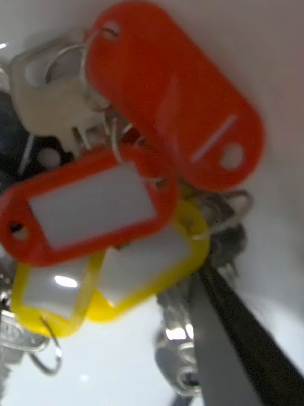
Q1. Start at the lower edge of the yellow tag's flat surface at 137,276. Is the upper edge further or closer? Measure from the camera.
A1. closer

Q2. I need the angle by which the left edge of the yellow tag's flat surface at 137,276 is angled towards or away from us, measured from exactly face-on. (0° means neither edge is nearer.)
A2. 6 degrees towards

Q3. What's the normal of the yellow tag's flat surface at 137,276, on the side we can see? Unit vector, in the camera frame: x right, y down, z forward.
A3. [0.13, 0.47, -0.87]

